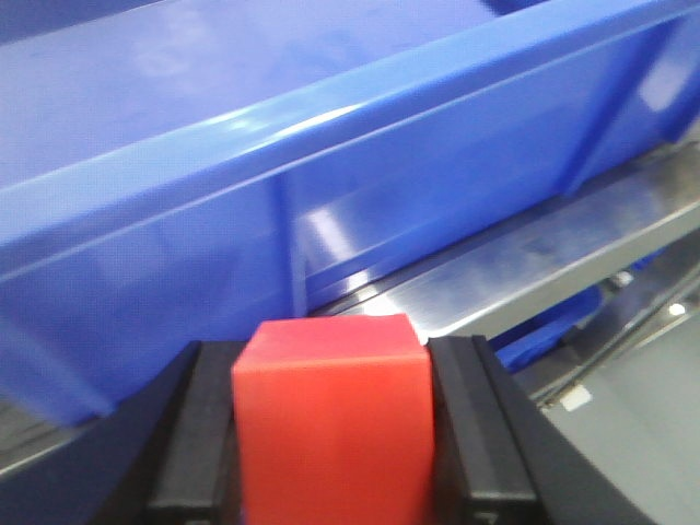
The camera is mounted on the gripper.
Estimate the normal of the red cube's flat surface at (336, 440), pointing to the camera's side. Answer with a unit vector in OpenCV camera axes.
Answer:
x=0.09, y=0.20, z=-0.97
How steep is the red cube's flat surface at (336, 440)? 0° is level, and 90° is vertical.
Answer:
45°
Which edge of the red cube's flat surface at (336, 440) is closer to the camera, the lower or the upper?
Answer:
upper
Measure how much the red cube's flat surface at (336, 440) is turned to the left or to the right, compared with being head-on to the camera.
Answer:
right by 4°
